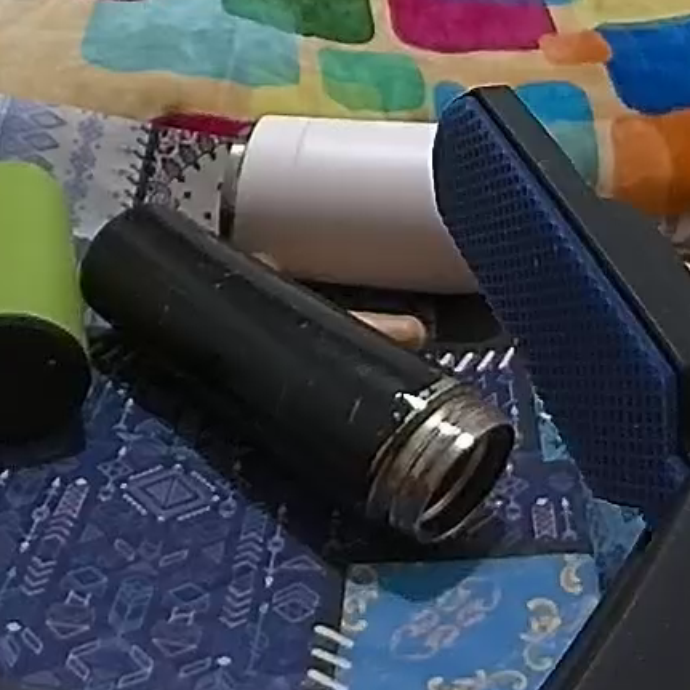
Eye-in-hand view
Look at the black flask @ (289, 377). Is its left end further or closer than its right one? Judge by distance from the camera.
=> Further.
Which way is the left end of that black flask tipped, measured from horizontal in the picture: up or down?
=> Up.
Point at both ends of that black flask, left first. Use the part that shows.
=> (100, 232) and (481, 509)
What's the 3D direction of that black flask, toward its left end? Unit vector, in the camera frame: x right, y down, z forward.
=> (-0.70, -0.49, 0.52)
